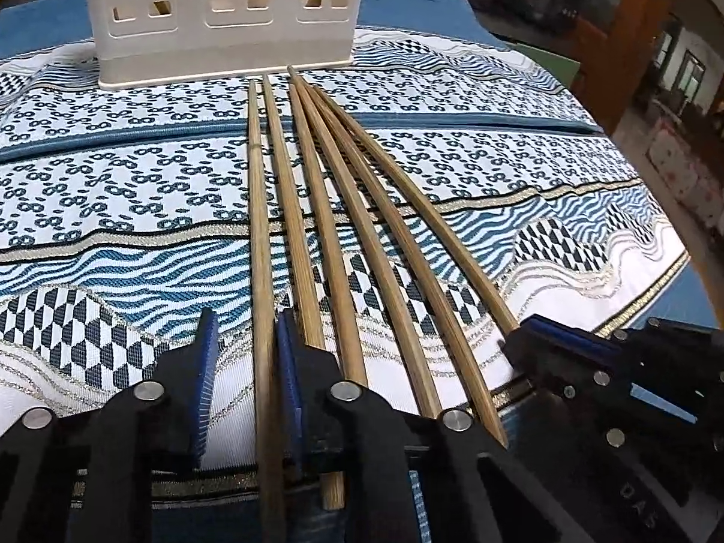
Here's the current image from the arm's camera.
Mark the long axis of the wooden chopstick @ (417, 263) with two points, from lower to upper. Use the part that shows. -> (500, 449) and (307, 87)
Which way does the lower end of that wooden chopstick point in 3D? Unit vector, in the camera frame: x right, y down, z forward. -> x=0.40, y=0.83, z=-0.39
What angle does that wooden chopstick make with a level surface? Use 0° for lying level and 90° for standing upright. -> 0°.
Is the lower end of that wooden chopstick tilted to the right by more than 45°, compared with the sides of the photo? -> No.
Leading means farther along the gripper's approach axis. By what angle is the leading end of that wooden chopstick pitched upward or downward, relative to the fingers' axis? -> 37° upward.
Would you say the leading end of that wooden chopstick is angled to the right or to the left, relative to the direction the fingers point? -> To the left.
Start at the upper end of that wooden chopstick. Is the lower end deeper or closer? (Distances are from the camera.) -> Closer.
